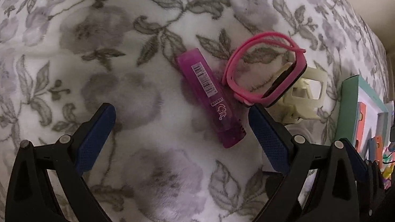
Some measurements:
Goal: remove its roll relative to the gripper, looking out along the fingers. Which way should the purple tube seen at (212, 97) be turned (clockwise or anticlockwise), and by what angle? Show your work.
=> Ends: upper (186, 51); lower (236, 143)
Axis, lower to upper (right, down, forward): x=-0.46, y=-0.88, z=-0.08
Fingers: x=-0.10, y=-0.55, z=0.83
Result: Turn it clockwise by 31°.
